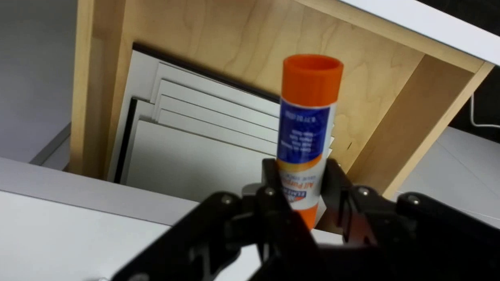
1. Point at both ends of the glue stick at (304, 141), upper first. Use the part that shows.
(313, 54) and (296, 226)
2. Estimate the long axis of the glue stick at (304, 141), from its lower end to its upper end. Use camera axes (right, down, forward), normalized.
(-0.01, -0.87, -0.49)
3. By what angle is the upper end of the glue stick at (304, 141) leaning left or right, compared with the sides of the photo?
6 degrees right
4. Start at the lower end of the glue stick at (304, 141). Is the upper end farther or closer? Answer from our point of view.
Closer
